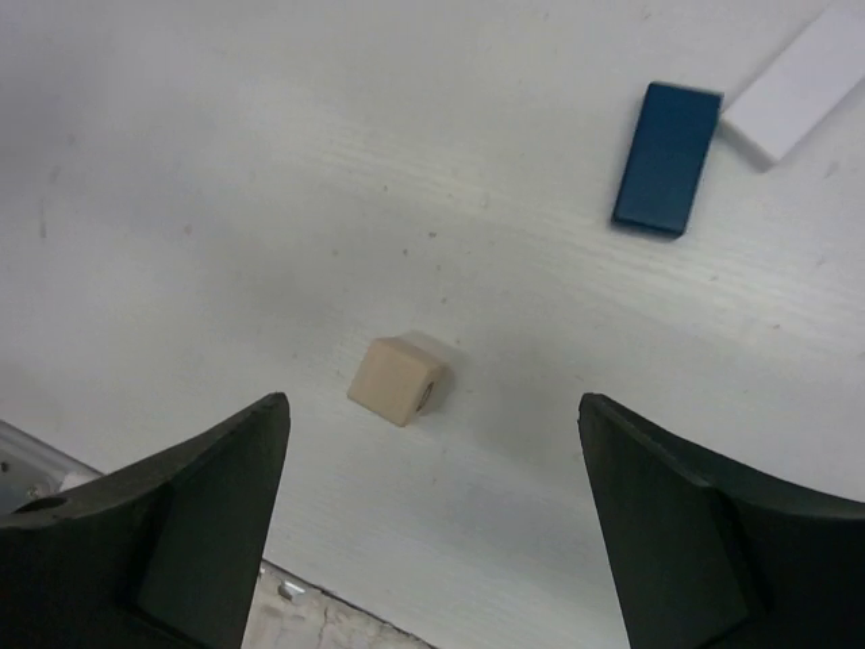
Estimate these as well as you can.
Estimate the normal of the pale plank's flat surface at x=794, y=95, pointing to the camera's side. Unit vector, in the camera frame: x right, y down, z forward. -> (-0.06, -0.16, -0.99)
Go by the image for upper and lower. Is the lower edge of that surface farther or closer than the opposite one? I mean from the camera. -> closer
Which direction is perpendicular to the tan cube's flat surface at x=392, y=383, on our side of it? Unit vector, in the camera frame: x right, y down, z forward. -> (-0.22, -0.01, -0.97)
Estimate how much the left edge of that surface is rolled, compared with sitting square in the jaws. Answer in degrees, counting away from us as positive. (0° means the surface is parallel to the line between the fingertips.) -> 12
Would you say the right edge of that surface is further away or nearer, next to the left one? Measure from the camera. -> nearer
